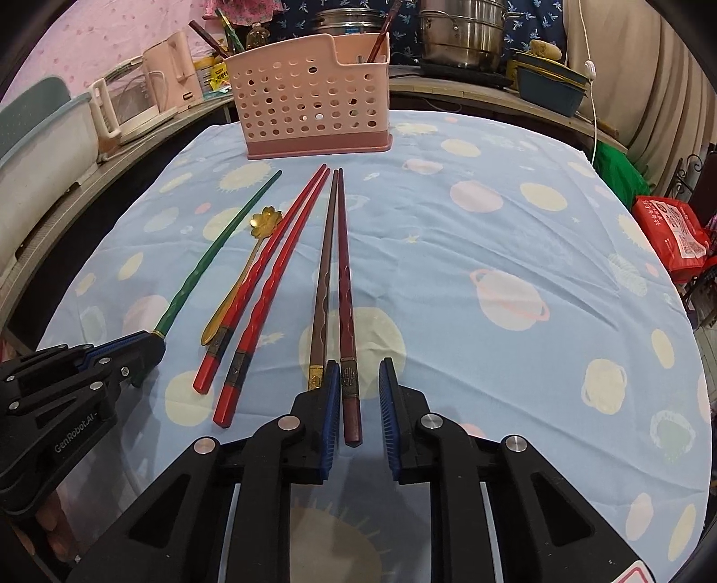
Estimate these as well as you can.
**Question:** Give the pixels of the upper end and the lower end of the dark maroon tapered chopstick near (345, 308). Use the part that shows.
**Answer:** (340, 168) and (353, 446)

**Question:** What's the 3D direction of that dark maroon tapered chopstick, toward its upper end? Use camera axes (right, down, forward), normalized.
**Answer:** x=-0.06, y=-0.76, z=0.64

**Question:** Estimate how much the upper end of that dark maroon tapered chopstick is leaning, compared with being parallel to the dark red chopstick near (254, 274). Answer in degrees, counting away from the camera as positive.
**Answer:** 3

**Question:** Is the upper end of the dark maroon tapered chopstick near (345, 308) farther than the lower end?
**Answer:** Yes.

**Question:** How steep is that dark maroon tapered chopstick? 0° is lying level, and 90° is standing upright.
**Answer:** 0°.

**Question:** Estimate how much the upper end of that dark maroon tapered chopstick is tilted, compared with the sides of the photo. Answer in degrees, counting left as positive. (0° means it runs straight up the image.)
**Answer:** 3

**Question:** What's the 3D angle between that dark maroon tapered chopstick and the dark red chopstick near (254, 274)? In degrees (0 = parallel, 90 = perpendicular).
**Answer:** 15°.

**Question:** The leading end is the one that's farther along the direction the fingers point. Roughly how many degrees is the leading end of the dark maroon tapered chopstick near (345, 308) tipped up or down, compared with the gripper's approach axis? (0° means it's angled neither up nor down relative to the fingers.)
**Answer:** 37° up.

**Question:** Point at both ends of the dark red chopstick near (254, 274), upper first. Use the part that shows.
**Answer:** (325, 164) and (198, 392)

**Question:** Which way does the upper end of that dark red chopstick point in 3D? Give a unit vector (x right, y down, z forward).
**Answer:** x=0.20, y=-0.76, z=0.62

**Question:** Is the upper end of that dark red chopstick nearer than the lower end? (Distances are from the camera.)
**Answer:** No.

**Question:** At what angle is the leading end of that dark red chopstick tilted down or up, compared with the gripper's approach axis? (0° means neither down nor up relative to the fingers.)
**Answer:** 38° up.

